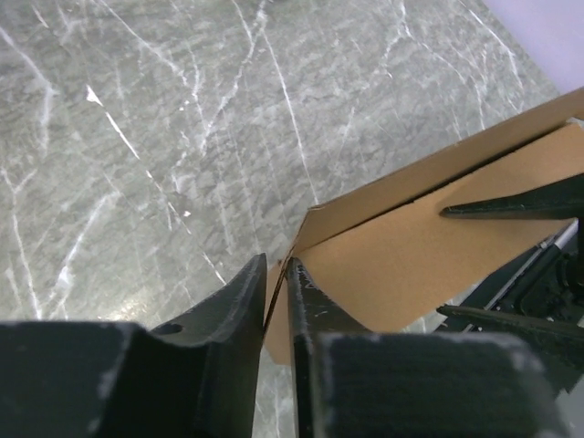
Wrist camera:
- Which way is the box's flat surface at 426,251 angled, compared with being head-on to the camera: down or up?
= Up.
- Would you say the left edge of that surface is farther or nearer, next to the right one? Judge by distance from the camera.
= Nearer.
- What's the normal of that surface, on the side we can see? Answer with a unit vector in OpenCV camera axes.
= x=0.20, y=-0.35, z=-0.92
